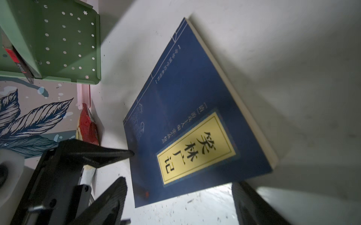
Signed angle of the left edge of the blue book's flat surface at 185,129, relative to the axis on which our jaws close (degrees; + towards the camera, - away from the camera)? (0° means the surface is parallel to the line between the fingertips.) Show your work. Normal (right, down, forward): (-0.72, -0.01, -0.70)
Line between the fingertips: (1.00, 0.01, 0.00)
Result: -46
